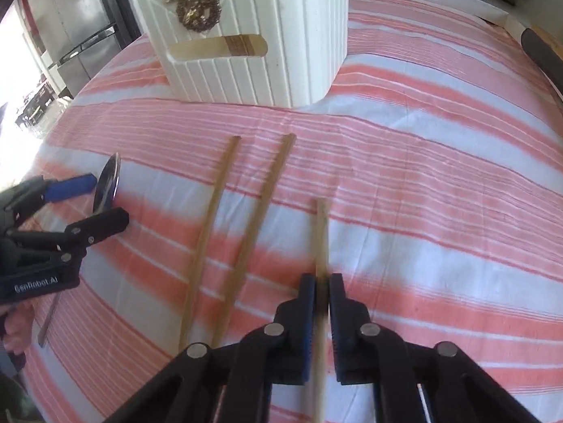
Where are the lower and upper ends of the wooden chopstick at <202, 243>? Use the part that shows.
<183, 353> and <237, 135>

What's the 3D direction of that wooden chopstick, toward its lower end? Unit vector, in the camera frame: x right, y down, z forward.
(-0.15, 0.89, -0.44)

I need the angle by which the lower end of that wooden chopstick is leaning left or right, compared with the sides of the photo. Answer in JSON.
{"direction": "left", "degrees": 14}

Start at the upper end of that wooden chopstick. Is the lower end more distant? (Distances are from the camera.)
no

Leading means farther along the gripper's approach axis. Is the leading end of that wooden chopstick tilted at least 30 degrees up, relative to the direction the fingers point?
yes

